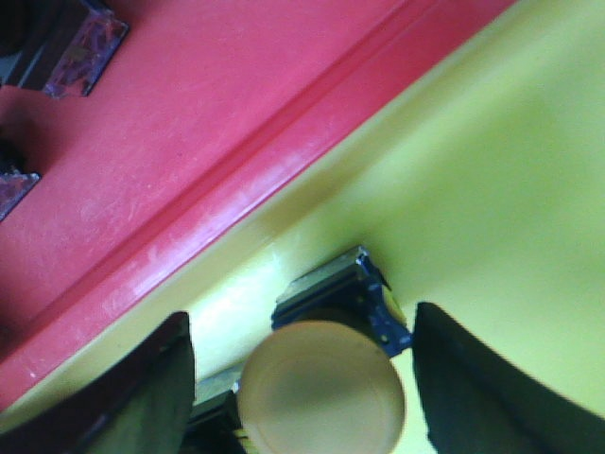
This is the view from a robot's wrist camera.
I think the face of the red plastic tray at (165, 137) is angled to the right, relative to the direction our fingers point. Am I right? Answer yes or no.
no
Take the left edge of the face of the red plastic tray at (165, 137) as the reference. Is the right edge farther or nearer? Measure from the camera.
nearer
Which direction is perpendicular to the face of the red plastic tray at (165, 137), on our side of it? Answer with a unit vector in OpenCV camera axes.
(-0.17, 0.18, -0.97)
